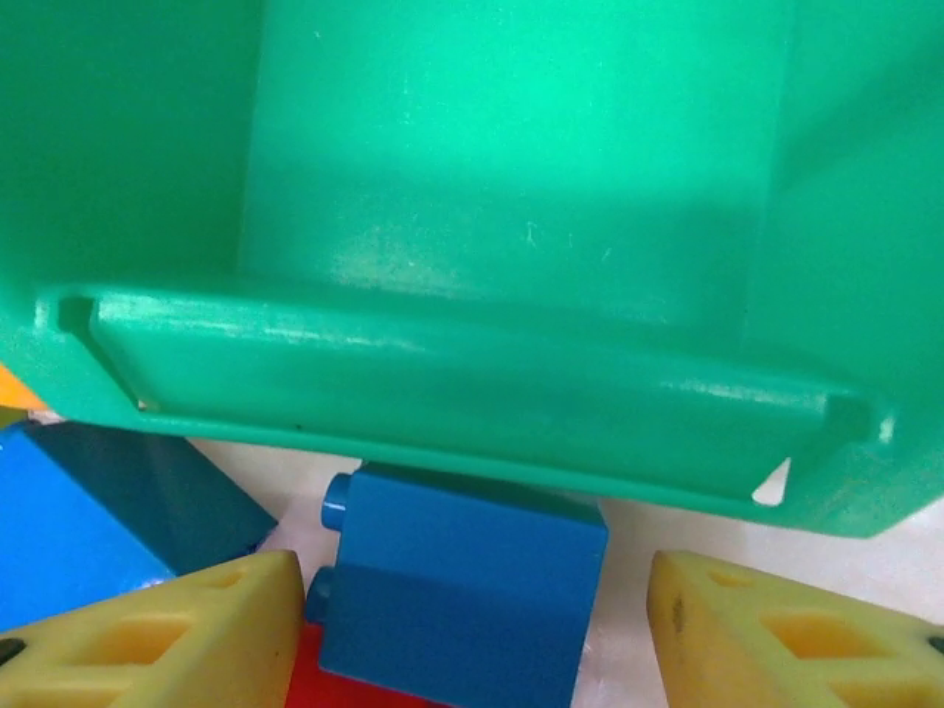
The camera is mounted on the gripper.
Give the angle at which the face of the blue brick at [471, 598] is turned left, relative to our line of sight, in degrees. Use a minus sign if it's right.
6

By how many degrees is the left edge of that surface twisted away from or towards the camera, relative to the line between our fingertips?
away by 6 degrees

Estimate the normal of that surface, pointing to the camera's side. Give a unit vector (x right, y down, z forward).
(-0.10, -0.05, -0.99)

